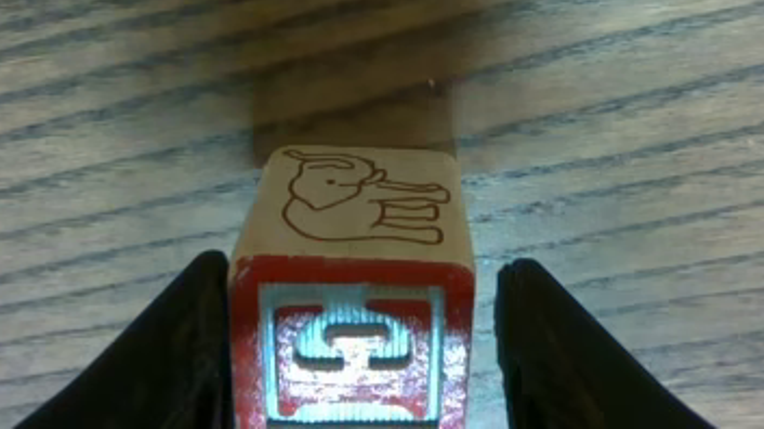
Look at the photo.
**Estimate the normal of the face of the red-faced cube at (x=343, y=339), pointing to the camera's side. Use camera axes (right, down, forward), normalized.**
x=0.04, y=0.37, z=-0.93

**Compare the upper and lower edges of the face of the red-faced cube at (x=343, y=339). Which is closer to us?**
upper

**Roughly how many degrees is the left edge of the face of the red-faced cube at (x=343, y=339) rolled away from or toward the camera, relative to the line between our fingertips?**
toward by 3 degrees

